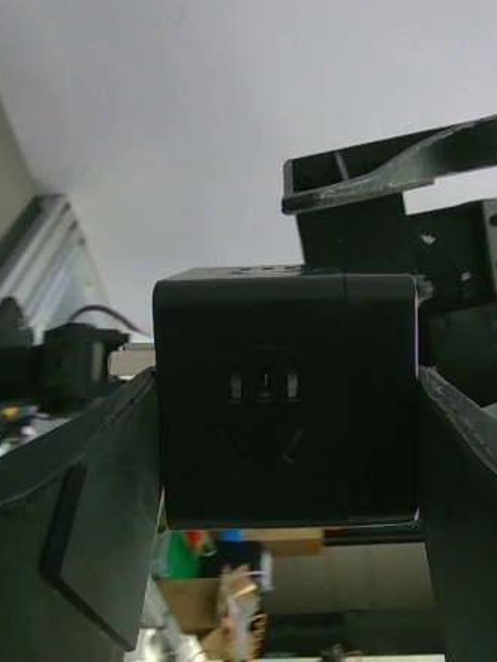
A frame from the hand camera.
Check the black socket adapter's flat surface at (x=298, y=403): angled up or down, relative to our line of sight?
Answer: Down.
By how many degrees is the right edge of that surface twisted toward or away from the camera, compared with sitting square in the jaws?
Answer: Toward by 1 deg.
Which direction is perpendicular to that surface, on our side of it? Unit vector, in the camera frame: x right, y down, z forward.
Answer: (-0.10, 0.13, -0.99)
